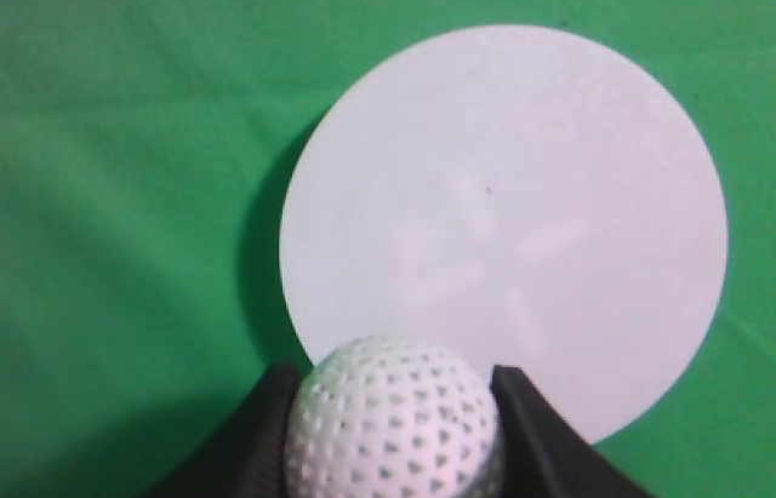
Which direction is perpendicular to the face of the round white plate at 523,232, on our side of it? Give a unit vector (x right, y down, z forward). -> [-0.10, 0.20, -0.97]
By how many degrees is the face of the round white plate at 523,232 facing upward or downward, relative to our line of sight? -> down by 10°
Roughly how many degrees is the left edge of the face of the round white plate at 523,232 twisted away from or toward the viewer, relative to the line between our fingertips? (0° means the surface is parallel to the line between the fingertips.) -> away by 6°
